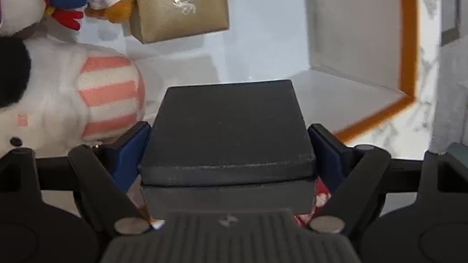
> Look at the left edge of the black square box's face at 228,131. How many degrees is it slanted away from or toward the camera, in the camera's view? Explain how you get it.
Normal (right, down, forward): (-0.06, -0.76, -0.65)
Result: Away by 6°
